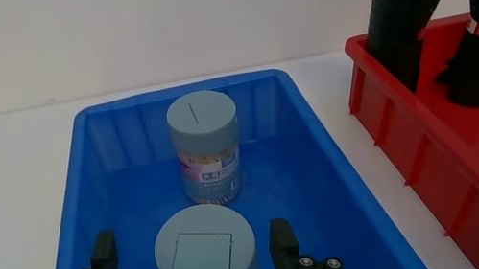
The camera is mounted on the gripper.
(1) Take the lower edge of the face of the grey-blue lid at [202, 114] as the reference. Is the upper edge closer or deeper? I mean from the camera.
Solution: deeper
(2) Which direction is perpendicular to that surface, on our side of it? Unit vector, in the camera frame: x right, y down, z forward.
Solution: x=-0.02, y=-0.72, z=-0.70
